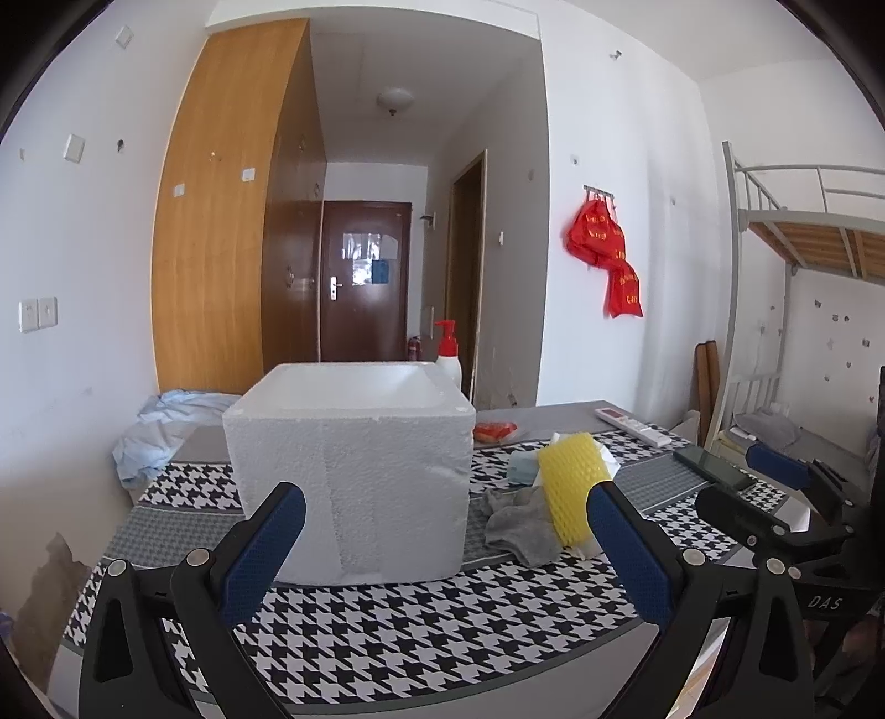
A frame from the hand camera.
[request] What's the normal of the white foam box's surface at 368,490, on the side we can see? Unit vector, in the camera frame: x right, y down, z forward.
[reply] x=0.25, y=0.20, z=-0.95
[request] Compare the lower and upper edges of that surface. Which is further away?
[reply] lower
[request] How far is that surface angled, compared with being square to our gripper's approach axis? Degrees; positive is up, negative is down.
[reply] -1
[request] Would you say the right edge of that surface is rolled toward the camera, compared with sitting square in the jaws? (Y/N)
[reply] N
